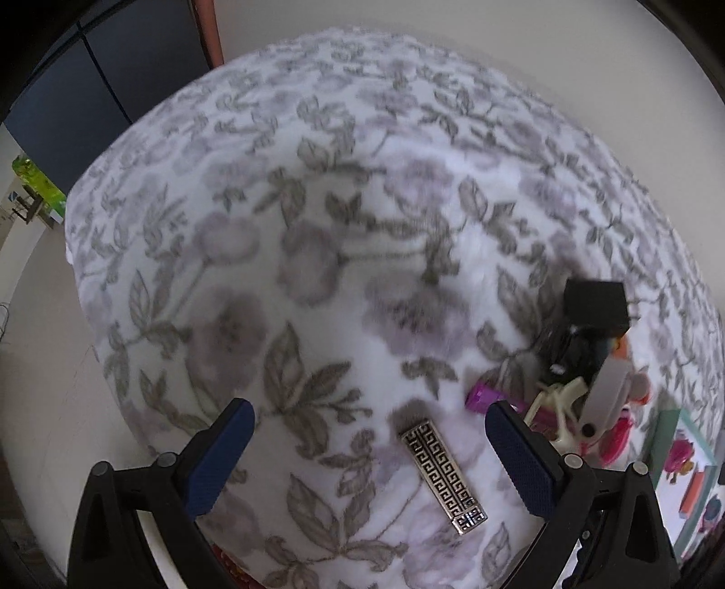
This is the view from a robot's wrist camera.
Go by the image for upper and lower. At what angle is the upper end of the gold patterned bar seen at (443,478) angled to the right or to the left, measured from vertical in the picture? Left by 29 degrees.
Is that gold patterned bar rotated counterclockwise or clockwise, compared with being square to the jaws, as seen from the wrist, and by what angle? CCW by 32 degrees.
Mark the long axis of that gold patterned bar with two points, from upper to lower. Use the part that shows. (414,425) and (473,529)
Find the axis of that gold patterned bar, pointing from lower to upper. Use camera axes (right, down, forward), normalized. x=-0.47, y=-0.83, z=0.29
